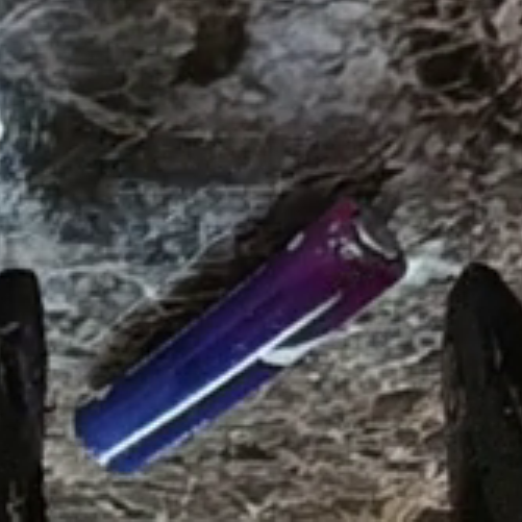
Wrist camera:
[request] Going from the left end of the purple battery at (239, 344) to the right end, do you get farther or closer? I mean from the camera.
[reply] closer
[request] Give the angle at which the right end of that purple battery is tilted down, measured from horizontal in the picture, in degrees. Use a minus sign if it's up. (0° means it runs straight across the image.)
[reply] -38
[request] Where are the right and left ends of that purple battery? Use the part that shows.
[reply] (384, 227) and (88, 454)
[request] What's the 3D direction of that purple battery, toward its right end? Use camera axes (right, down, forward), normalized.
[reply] [0.66, -0.57, -0.50]
